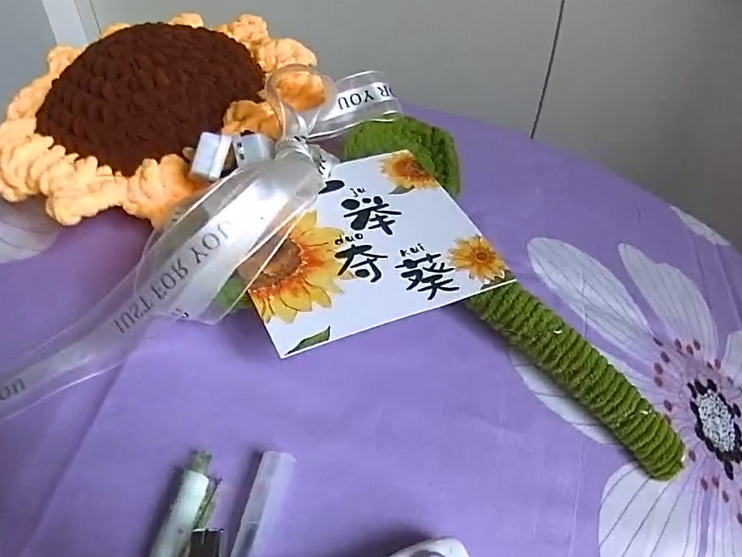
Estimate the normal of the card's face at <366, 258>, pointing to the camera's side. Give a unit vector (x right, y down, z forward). (0.14, -0.60, -0.78)
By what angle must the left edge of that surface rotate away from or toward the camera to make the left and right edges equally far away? Turn it 9° away from the camera.
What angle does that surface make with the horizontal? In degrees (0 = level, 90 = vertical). 8°.
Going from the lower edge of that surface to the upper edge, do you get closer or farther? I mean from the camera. Farther.
